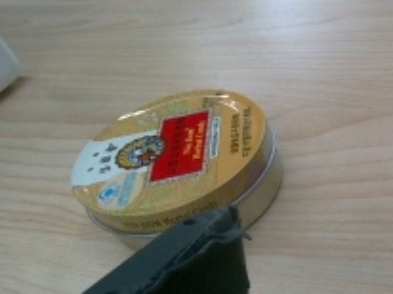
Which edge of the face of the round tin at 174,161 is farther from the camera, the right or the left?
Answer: Left.
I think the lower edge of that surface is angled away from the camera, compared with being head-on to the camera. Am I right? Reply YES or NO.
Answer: NO
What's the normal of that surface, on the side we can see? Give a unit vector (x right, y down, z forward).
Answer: (-0.38, -0.74, -0.56)
